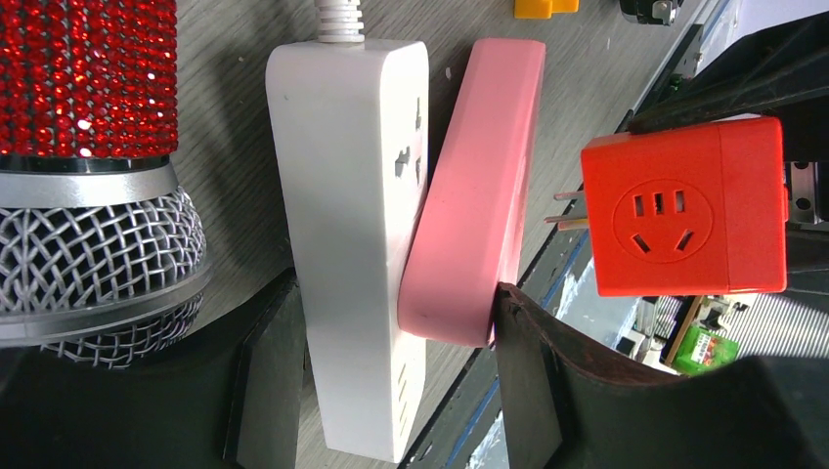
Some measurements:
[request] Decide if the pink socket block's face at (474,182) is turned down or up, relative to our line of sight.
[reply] up
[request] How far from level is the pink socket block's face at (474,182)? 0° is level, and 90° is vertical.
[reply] 72°
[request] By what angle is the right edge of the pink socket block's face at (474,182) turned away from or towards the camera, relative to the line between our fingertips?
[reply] 7° towards the camera
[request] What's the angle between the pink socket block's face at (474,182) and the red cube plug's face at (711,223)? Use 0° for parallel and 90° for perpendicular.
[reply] 47°
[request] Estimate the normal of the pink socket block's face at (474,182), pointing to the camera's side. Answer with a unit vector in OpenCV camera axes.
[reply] [-0.11, -0.45, -0.89]
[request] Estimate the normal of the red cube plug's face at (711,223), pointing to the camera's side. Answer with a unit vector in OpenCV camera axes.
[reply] [-0.46, 0.27, -0.85]
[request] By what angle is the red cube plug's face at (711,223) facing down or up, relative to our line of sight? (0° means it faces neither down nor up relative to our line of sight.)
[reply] 15° down
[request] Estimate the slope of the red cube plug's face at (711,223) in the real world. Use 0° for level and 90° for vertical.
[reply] 75°
